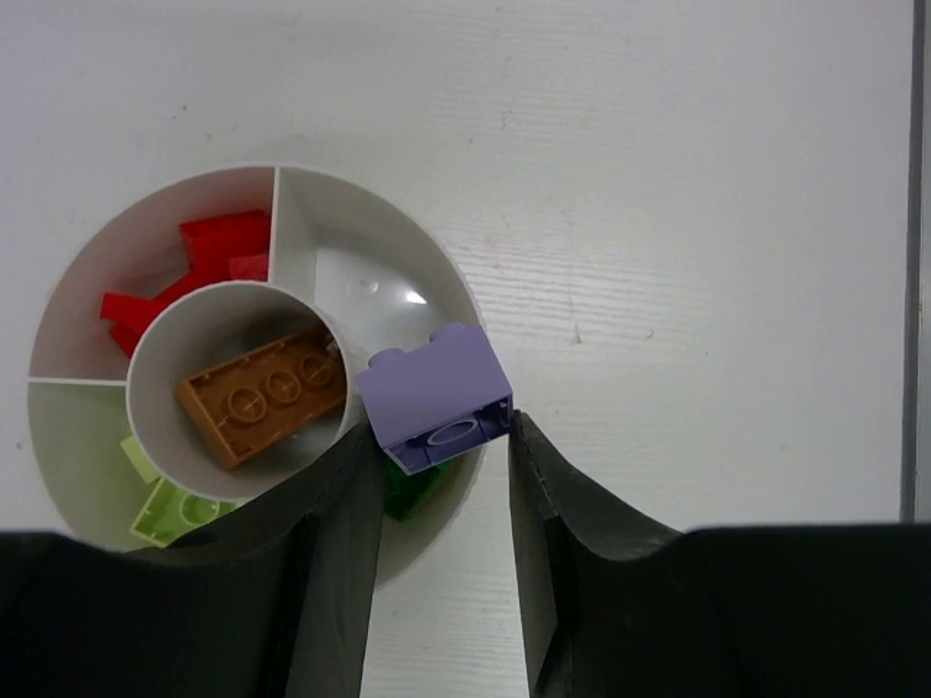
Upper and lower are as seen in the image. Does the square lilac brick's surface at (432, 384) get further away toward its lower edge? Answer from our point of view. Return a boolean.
False
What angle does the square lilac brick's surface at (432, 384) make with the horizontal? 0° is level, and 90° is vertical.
21 degrees
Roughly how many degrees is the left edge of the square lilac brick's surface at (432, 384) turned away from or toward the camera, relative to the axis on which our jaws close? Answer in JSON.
{"direction": "away", "degrees": 5}
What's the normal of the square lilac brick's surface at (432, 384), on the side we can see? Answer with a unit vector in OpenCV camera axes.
[-0.10, -0.36, -0.93]
